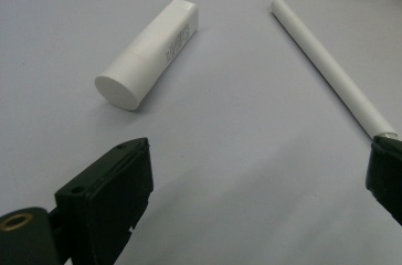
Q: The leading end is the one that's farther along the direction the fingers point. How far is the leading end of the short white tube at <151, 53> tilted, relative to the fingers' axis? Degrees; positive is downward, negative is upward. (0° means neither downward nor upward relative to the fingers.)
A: -38
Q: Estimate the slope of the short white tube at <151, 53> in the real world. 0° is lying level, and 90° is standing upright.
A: 1°.
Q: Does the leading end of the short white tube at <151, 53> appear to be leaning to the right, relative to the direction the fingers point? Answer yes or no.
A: Yes.
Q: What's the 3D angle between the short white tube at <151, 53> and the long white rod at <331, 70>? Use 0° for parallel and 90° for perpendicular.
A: 41°.
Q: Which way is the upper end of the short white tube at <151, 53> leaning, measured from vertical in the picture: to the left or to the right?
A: Right.
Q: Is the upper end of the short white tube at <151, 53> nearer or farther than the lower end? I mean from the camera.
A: Farther.
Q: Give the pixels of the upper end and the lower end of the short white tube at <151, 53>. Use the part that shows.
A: <193, 3> and <110, 102>
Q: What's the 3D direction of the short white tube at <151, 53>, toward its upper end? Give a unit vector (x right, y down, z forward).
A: x=0.38, y=-0.78, z=0.50
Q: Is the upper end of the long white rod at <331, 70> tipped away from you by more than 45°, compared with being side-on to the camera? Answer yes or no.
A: No.
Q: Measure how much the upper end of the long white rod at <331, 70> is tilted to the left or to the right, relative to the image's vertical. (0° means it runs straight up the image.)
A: Left by 39°.
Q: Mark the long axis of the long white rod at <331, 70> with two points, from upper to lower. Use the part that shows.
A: <274, 0> and <389, 142>
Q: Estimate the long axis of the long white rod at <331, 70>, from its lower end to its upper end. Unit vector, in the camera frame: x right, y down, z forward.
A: x=-0.32, y=-0.81, z=0.49
